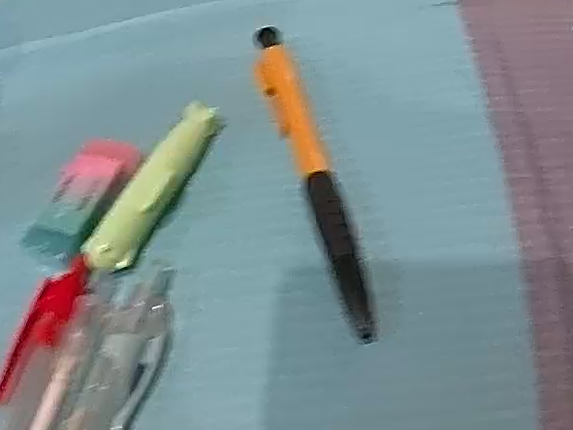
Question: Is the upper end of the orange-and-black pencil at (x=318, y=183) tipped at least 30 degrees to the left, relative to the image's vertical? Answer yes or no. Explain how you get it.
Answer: Ends: upper (x=259, y=28); lower (x=370, y=341)
Result: No

